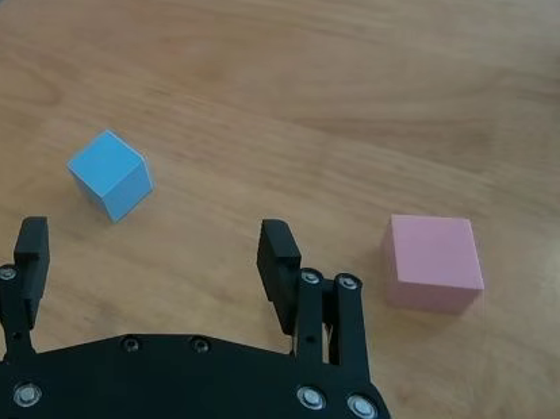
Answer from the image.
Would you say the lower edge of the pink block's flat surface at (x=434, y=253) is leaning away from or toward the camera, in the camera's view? toward the camera
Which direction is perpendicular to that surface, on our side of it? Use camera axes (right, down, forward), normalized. (-0.01, -0.46, -0.89)
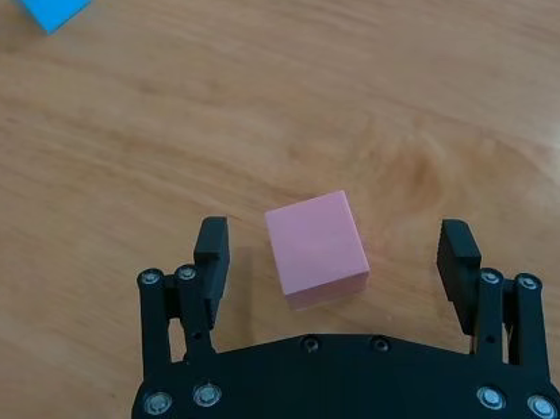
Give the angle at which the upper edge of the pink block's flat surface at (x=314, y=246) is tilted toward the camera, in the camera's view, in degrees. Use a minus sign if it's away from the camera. -16
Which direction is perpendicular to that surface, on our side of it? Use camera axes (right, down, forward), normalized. (-0.14, -0.33, -0.93)
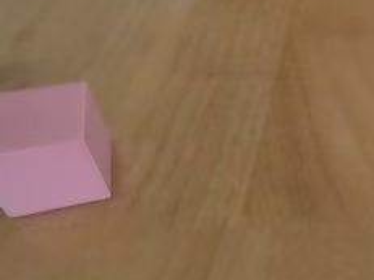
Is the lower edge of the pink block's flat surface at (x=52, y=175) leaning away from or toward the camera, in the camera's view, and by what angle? 46° away from the camera
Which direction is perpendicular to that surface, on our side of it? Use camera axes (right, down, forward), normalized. (0.10, 0.68, -0.72)
